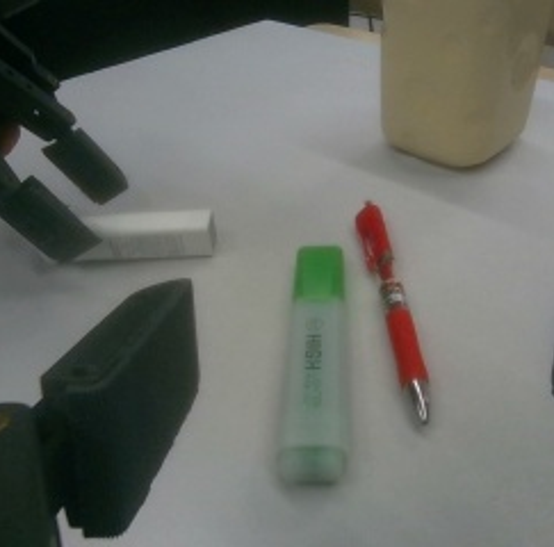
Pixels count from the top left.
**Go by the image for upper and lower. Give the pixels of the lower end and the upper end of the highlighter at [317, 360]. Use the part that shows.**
[312, 482] and [321, 246]

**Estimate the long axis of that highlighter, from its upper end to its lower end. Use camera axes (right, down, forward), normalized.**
x=-0.09, y=0.64, z=-0.77

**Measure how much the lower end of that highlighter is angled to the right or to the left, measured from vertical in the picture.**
2 degrees left

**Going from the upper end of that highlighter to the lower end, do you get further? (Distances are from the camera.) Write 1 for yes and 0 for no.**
0

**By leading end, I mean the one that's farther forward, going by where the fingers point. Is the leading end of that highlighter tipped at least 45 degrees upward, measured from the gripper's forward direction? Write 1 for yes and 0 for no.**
0

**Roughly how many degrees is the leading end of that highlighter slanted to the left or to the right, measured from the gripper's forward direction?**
1 degree right

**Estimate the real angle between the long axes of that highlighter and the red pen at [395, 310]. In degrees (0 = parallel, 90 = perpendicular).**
6 degrees

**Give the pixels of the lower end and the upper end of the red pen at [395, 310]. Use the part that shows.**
[428, 422] and [364, 202]

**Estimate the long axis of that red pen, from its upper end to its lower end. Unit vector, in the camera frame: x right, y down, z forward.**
x=0.02, y=0.63, z=-0.78

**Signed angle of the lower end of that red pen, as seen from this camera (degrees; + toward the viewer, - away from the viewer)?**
48

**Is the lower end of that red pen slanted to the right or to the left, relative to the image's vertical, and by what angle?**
16 degrees right

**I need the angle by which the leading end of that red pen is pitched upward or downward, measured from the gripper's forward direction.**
21 degrees up

